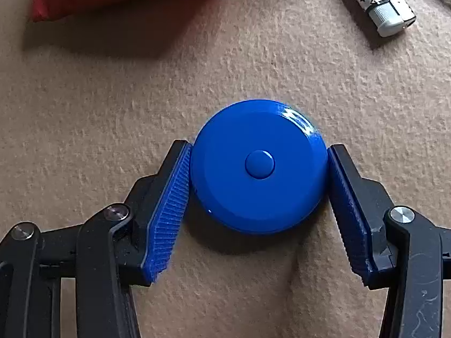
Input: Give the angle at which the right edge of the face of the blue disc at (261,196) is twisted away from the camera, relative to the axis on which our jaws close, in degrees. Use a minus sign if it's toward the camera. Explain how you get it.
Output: Normal (right, down, forward): x=-0.07, y=-0.08, z=-0.99
Line between the fingertips: x=1.00, y=0.02, z=-0.09
Result: 1
